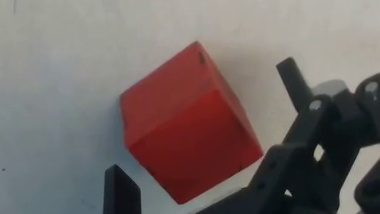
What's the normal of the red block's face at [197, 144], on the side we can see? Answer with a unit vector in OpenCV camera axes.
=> x=0.13, y=0.50, z=-0.86
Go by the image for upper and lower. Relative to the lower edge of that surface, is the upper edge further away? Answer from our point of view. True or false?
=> false
